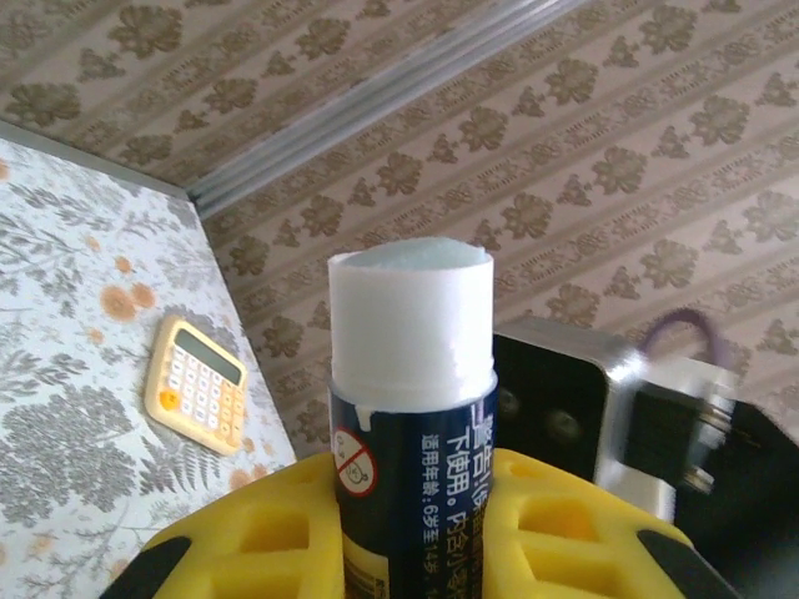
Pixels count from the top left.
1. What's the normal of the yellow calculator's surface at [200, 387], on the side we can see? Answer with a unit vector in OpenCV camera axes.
[0.88, -0.44, -0.20]
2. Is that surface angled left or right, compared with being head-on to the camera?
right
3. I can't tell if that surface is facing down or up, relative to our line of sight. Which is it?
up
